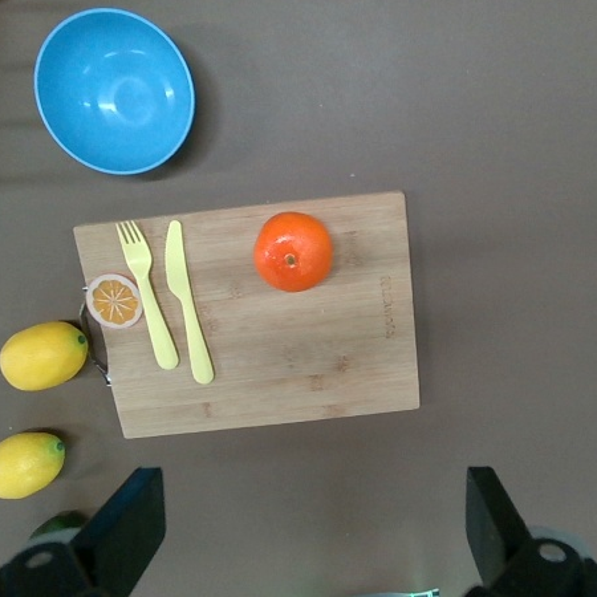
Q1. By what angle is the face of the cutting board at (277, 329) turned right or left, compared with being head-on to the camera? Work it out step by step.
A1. Normal (right, down, forward): x=-0.06, y=0.28, z=-0.96
Result: Left by 6 deg.

